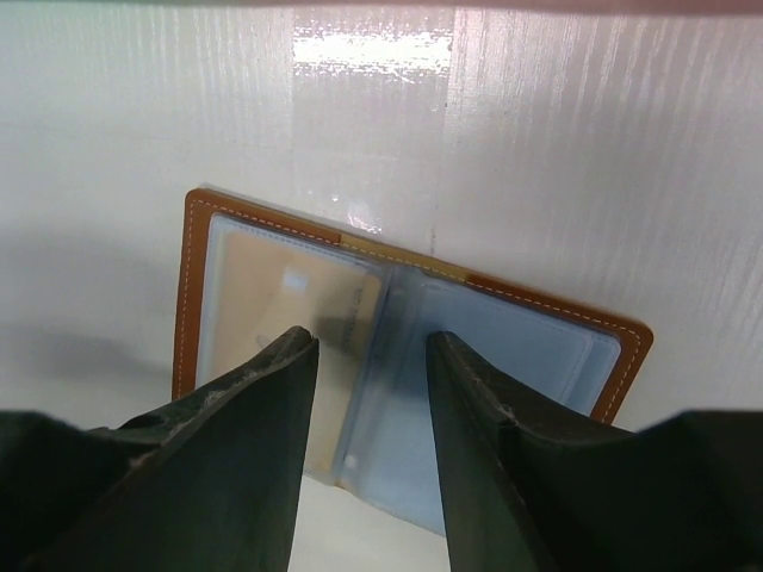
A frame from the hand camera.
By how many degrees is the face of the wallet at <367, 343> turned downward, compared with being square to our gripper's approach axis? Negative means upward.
-31

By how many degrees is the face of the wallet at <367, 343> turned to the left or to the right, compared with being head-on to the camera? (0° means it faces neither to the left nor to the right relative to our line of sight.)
left by 15 degrees

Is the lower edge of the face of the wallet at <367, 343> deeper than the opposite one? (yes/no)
yes

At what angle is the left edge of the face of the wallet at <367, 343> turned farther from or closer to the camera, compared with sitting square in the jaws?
farther by 12 degrees

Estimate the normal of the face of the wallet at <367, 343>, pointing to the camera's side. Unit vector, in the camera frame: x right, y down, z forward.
[-0.21, 0.31, -0.93]

